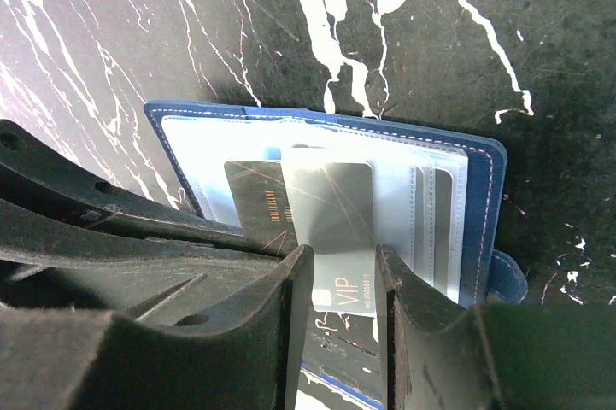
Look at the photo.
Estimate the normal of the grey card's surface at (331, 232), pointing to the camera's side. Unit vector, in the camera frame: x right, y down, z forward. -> (-0.36, 0.59, -0.72)
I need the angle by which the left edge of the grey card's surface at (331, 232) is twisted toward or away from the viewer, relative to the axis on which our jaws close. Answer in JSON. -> {"direction": "away", "degrees": 15}
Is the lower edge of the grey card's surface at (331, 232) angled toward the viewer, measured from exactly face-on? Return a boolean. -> false
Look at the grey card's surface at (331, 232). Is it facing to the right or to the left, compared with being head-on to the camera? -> left
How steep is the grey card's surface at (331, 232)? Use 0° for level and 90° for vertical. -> 17 degrees
